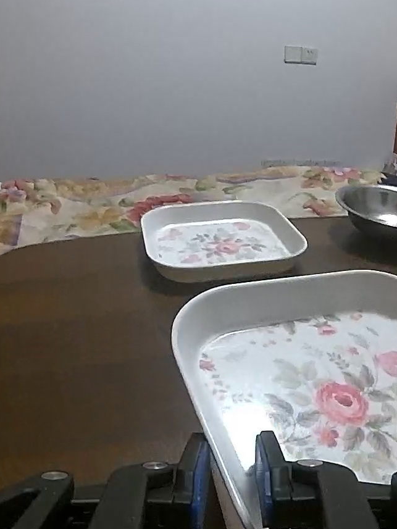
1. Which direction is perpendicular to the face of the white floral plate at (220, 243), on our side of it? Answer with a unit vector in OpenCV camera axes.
x=-0.02, y=-0.88, z=-0.48
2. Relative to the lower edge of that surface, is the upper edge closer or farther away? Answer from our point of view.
farther away
